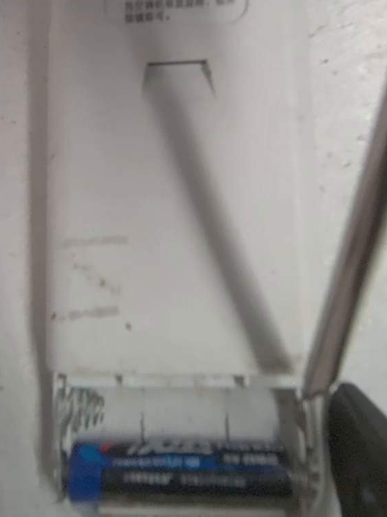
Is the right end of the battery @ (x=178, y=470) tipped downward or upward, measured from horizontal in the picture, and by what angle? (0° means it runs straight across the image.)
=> 0°
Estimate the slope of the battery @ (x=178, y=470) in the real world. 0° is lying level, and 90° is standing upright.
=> 0°
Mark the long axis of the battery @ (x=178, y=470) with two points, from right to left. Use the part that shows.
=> (x=290, y=469) and (x=68, y=470)
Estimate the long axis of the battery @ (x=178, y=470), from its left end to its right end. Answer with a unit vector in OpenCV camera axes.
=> (1.00, -0.05, 0.03)
